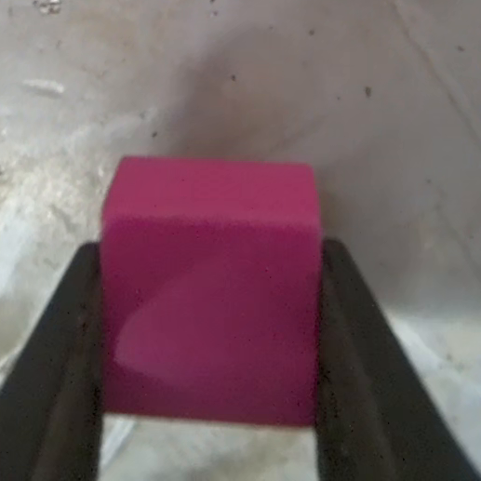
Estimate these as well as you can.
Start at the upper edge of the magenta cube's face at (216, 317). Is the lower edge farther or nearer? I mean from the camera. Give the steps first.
Normal (right, down, forward): [-0.05, 0.49, -0.87]
Result: Farther
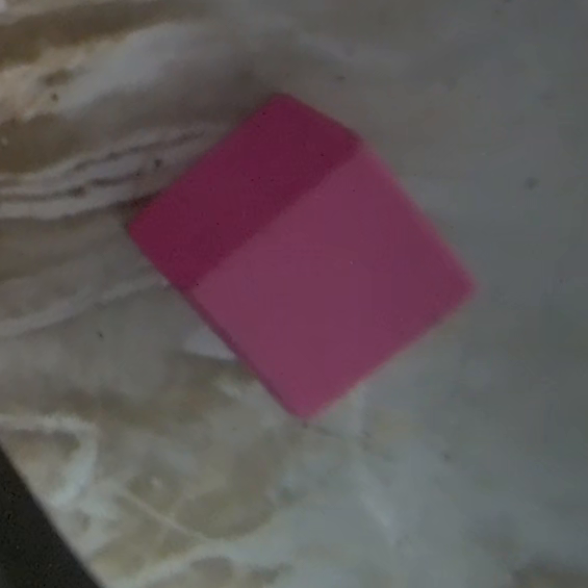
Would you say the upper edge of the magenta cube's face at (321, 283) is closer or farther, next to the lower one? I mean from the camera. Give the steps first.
Normal (right, down, forward): [0.54, 0.54, -0.65]
Result: Closer
